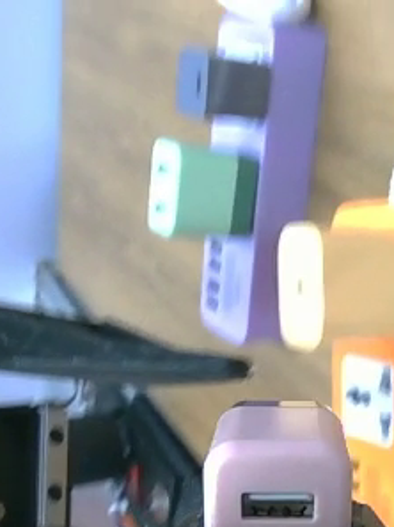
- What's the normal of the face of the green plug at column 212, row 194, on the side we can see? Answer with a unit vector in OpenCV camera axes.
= [0.46, 0.24, -0.85]
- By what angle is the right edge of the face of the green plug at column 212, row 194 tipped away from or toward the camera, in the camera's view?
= 29 deg away
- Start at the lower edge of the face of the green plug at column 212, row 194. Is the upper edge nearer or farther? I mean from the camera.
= nearer
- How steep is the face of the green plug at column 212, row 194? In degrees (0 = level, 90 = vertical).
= 88 deg
